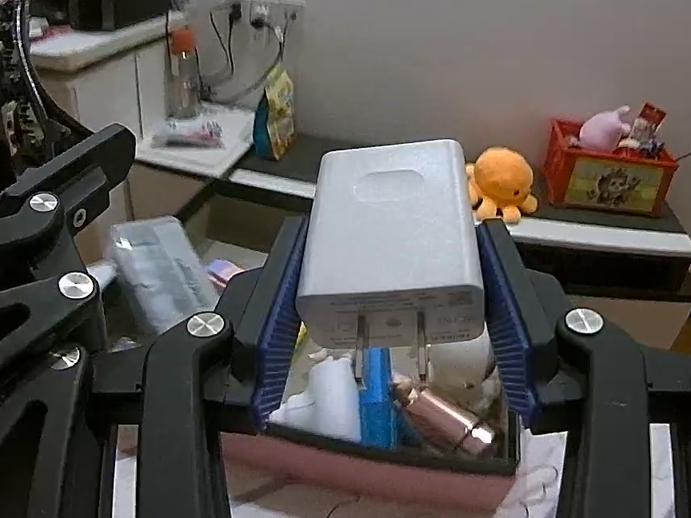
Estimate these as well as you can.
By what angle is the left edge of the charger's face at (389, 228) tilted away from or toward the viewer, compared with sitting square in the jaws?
Away by 8°
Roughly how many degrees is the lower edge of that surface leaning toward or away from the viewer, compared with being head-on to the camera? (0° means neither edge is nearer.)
Toward by 43°
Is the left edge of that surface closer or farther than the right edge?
Farther
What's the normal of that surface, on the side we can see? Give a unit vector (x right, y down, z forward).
(-0.19, -0.64, -0.75)
